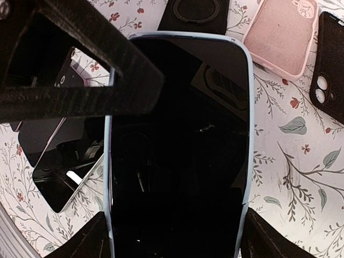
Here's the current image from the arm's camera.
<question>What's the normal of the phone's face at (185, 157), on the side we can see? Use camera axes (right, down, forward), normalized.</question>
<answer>[-0.05, -0.02, -1.00]</answer>
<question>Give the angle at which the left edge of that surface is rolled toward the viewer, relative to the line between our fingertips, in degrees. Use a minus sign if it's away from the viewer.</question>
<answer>-2</answer>
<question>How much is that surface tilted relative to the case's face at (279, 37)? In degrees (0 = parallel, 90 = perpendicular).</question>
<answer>10 degrees</answer>
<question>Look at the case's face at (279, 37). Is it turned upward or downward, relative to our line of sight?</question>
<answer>up</answer>
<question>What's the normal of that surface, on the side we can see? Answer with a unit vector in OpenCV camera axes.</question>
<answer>[-0.20, -0.13, -0.97]</answer>
